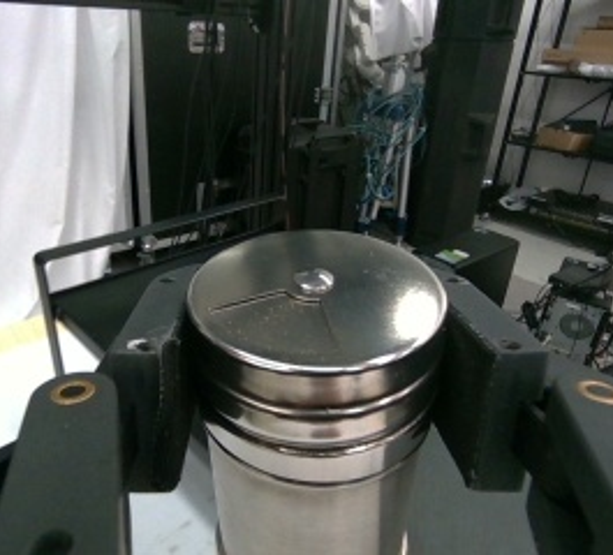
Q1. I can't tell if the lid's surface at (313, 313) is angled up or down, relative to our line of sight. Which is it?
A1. up

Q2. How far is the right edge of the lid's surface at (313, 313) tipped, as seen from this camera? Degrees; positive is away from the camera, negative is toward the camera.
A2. 4

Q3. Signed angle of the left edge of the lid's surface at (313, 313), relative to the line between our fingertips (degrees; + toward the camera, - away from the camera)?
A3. -2

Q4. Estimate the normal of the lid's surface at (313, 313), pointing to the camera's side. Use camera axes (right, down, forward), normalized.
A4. (0.03, -0.86, -0.52)

